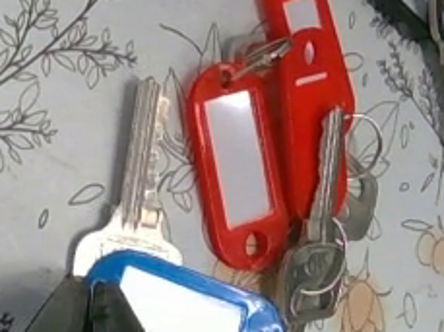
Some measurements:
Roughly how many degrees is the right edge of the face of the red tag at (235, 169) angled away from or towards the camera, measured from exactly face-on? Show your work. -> Normal (right, down, forward): x=0.60, y=-0.02, z=-0.80
Result: away from the camera by 38 degrees
